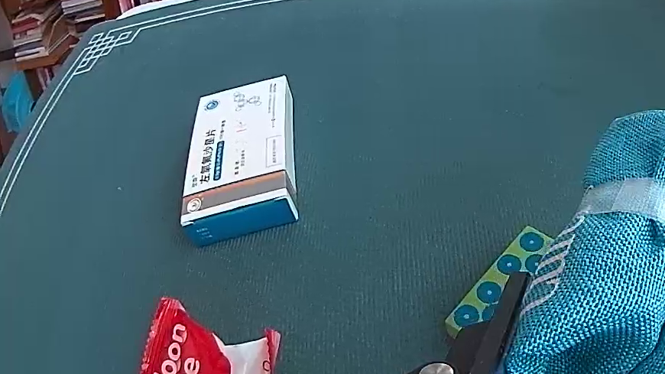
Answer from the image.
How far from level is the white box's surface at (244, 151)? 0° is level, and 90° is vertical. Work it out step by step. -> Normal (right, down, forward): [-0.21, -0.65, -0.73]
Up: [-0.23, -0.66, -0.71]
Result: 2°.
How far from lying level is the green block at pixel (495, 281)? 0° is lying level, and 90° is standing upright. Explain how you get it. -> Ends: upper (541, 228); lower (450, 334)
Axis, lower to upper (right, down, forward): [0.76, -0.58, 0.29]
Up: [-0.23, -0.66, -0.71]
Result: 0°.
